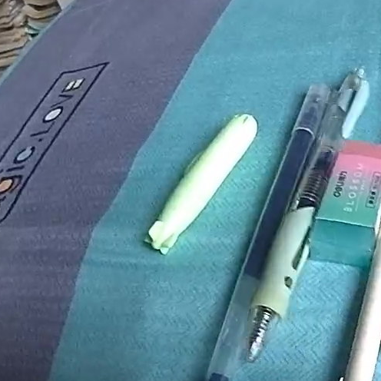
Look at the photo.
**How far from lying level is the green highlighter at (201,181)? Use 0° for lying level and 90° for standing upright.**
1°.

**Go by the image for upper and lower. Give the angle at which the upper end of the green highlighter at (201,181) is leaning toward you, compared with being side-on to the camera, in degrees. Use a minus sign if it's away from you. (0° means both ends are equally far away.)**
-27

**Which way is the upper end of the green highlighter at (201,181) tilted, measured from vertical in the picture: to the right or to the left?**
Right.

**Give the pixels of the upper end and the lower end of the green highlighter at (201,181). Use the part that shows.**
(251,115) and (154,248)

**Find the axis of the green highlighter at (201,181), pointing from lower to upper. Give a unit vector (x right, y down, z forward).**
(0.53, -0.73, 0.42)

